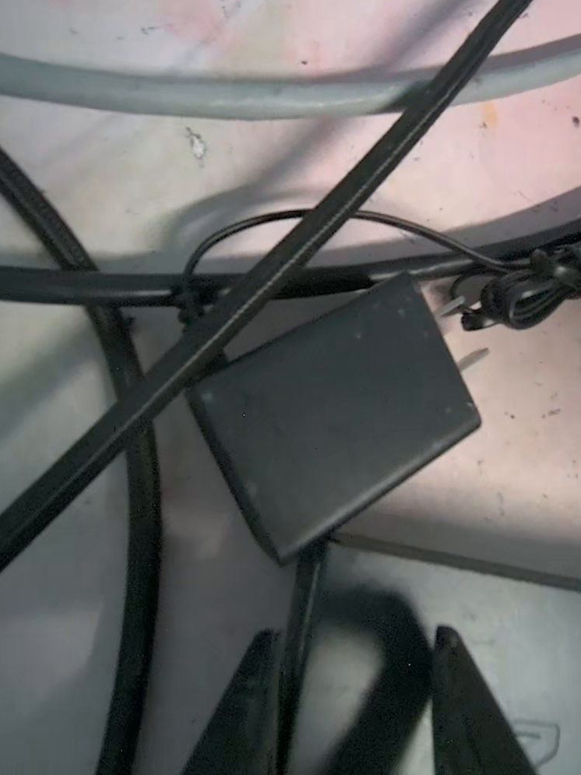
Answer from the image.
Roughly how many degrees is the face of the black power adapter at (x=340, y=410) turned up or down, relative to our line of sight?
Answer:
3 degrees up
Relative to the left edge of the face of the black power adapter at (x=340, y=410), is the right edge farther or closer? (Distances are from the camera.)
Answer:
farther
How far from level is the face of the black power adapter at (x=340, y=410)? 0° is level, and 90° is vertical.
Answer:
7 degrees
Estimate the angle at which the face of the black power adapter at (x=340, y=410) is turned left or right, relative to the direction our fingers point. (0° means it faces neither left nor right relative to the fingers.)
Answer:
17 degrees right
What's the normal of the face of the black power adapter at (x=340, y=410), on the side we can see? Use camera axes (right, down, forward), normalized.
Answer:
(0.13, -0.09, -0.99)
